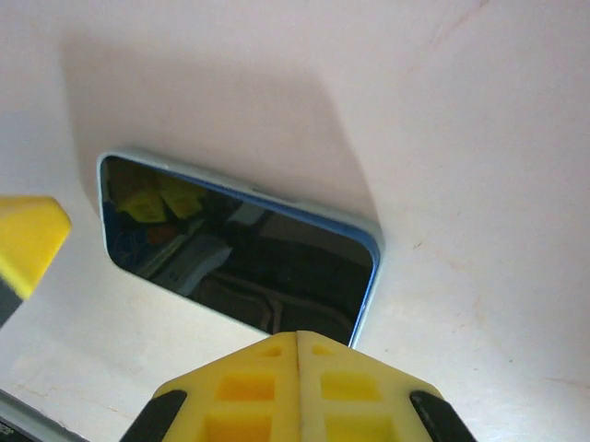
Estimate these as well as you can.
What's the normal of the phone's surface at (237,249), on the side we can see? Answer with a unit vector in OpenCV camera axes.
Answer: x=-0.36, y=0.33, z=-0.87
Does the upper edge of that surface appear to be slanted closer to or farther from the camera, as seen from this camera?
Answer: Closer.
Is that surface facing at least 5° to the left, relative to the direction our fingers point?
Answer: Yes.
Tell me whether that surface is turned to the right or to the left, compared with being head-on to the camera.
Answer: Left.
